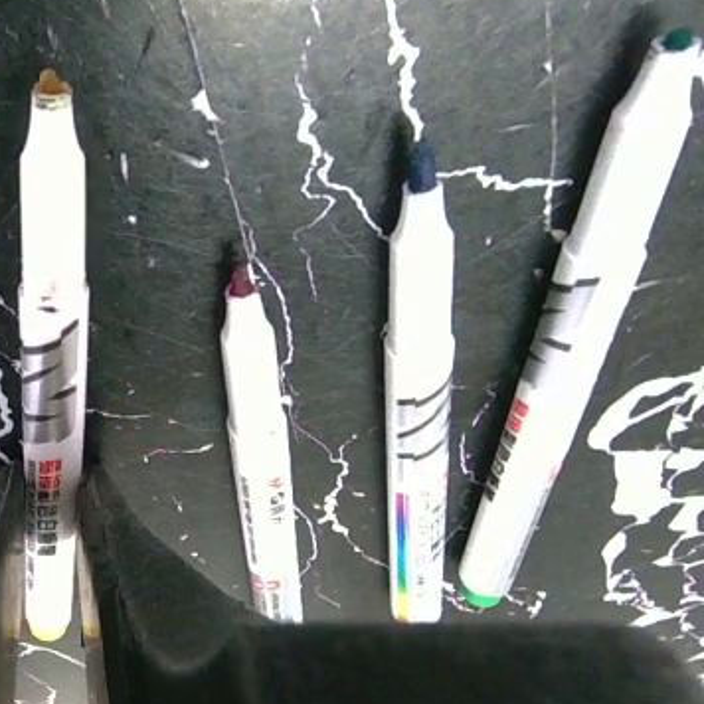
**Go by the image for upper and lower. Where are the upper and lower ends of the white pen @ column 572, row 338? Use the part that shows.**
column 683, row 30 and column 477, row 605

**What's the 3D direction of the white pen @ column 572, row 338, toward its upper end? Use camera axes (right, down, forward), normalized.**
x=0.06, y=-0.72, z=-0.69

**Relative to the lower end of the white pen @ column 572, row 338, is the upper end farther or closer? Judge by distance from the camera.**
closer

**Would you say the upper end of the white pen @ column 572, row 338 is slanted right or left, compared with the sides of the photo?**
right

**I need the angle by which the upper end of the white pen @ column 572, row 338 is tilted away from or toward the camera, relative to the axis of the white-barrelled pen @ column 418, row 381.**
3 degrees away from the camera

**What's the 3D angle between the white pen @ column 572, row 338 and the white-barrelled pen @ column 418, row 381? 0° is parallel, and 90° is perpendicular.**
6 degrees

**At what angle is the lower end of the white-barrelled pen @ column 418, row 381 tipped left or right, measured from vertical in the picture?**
1 degree left

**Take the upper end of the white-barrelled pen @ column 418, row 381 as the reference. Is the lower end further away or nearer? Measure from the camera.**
further away

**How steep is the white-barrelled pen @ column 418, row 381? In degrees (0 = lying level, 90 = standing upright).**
3 degrees

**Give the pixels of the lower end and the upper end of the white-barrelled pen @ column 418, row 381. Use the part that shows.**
column 415, row 622 and column 419, row 141

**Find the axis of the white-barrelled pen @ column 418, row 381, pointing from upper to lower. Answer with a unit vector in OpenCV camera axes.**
x=0.05, y=0.71, z=0.70

